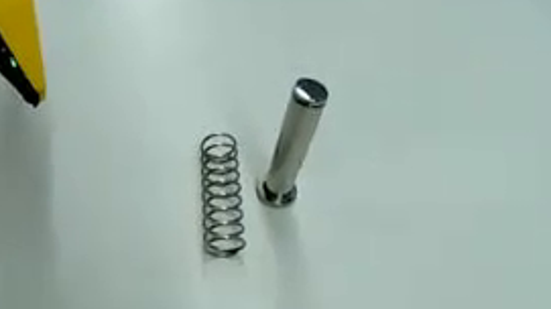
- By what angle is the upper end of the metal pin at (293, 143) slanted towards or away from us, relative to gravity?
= Towards by 1°
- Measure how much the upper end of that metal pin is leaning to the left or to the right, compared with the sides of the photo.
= Right by 17°
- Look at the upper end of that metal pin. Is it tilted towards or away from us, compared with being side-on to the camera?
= Towards
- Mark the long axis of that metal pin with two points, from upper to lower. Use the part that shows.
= (312, 79) and (273, 207)
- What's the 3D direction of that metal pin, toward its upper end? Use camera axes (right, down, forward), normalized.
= [0.17, -0.63, -0.76]
